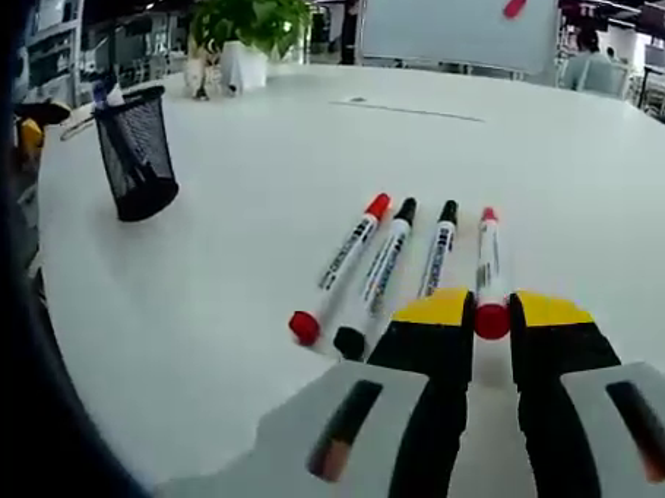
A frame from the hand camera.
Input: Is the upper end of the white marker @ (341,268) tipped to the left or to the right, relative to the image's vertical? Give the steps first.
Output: Ends: upper (386,194); lower (299,342)
Result: To the right
